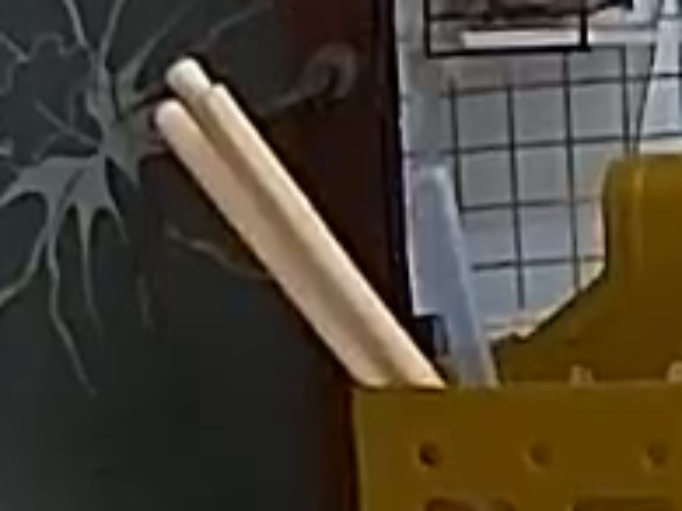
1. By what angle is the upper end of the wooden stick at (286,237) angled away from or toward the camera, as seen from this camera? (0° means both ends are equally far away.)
9 degrees toward the camera
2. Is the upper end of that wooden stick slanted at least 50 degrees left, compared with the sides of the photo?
no
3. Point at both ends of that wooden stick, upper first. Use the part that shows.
(164,74) and (412,398)
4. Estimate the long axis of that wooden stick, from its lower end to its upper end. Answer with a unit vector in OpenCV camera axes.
x=-0.61, y=-0.77, z=-0.17
